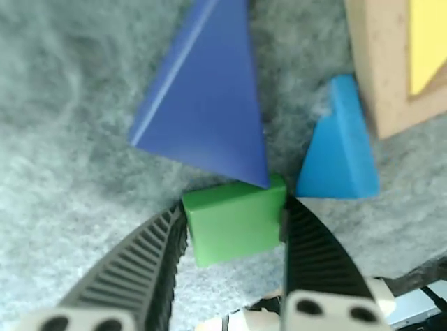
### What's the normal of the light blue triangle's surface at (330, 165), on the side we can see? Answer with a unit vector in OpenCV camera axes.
(-0.89, 0.27, -0.36)

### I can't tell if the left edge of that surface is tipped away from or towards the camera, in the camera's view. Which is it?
Away from the camera

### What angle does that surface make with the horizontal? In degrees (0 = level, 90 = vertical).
75°

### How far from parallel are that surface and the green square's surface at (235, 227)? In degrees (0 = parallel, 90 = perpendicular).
77°

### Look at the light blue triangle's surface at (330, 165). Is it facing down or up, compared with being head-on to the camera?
Down

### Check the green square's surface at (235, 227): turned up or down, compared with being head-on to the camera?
Down

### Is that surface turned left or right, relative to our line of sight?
Right

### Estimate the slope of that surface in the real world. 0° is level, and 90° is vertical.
5°

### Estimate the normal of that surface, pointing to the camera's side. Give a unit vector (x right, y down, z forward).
(0.24, 0.59, -0.77)

